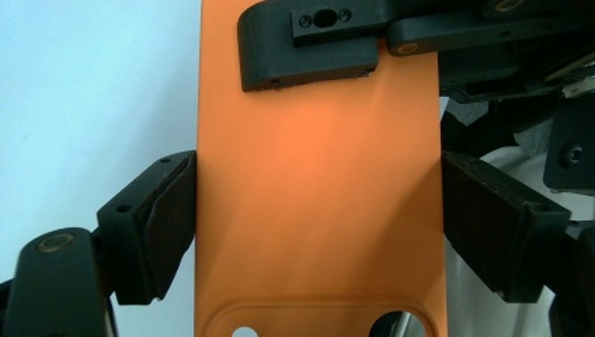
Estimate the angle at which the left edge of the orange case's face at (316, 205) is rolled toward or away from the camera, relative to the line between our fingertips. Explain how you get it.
Normal (right, down, forward): [-0.01, -0.01, -1.00]
Line between the fingertips: [1.00, 0.00, 0.00]
Result: 1° away
